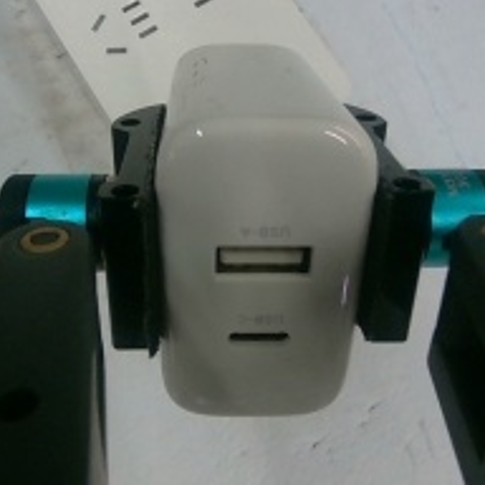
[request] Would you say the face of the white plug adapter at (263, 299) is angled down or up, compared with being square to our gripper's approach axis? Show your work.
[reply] Normal (right, down, forward): (0.11, 0.54, -0.83)
Fingers: (-0.08, -0.41, 0.91)
Result: Down.
